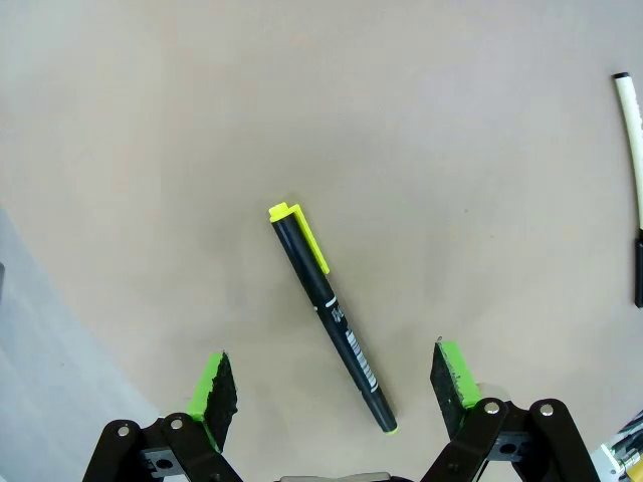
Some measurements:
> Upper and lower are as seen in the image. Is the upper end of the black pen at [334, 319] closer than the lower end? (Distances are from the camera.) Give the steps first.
Ends: upper [279, 204]; lower [391, 434]
Axis, lower to upper (right, down, forward): [-0.41, -0.89, -0.19]
Result: yep
